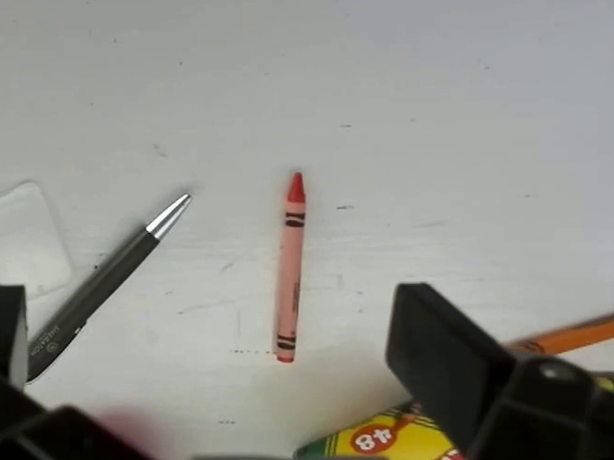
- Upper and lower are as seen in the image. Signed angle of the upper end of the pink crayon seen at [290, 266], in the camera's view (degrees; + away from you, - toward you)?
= -13
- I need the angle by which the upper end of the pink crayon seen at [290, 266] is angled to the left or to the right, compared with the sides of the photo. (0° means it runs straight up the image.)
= 4 degrees right
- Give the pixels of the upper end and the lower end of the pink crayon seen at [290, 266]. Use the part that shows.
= [297, 171] and [283, 362]
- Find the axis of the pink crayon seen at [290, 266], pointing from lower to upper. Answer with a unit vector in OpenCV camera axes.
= (0.07, -0.98, -0.17)
